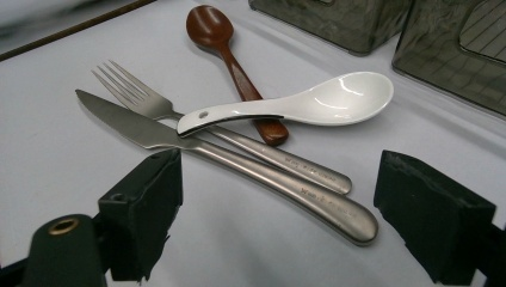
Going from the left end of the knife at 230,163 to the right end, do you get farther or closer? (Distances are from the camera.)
closer
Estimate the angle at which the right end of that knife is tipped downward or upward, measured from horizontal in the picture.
downward by 22 degrees
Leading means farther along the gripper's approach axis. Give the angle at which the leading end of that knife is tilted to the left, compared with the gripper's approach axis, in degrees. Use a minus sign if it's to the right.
64
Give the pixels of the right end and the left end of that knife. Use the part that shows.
380,224 and 72,98
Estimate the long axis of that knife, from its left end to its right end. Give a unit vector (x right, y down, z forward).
(0.88, 0.32, -0.35)
